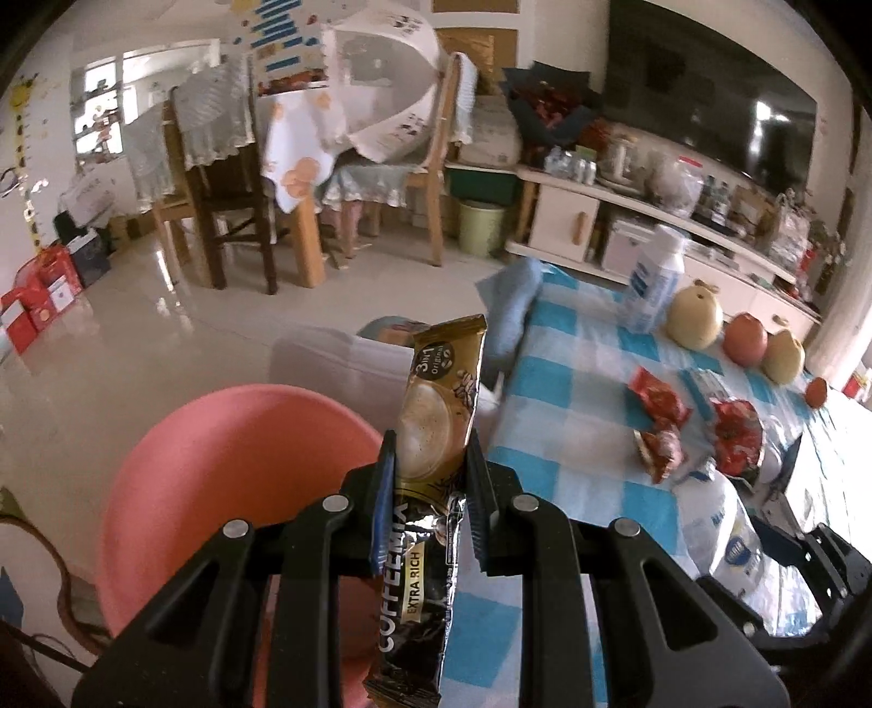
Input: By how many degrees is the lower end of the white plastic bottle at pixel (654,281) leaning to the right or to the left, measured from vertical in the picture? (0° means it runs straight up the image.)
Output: 24° left
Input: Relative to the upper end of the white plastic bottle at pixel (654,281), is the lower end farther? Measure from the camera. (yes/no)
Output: yes
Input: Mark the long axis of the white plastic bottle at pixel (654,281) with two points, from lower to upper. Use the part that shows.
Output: (630,331) and (675,230)
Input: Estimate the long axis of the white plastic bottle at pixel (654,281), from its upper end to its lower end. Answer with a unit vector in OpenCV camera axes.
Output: x=-0.13, y=0.76, z=0.64
